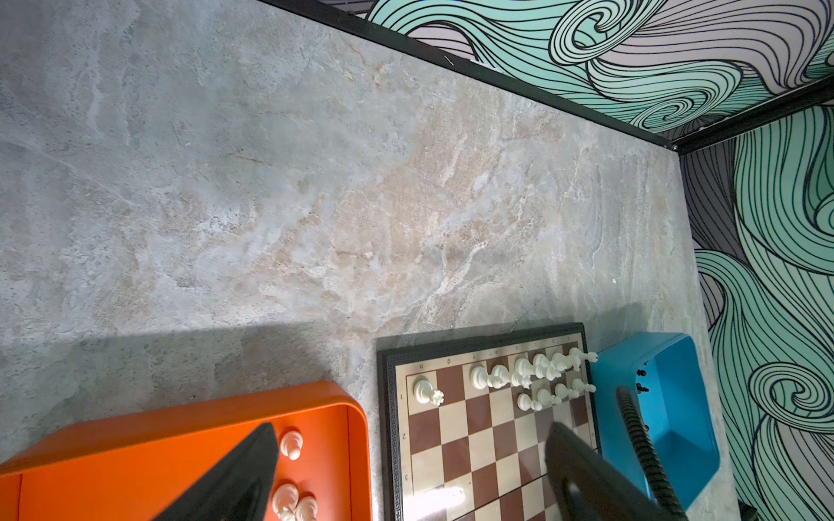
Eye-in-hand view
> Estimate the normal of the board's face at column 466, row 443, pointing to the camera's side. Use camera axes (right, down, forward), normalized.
(0.48, -0.16, -0.86)
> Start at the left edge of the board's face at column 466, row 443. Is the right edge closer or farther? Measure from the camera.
Farther.
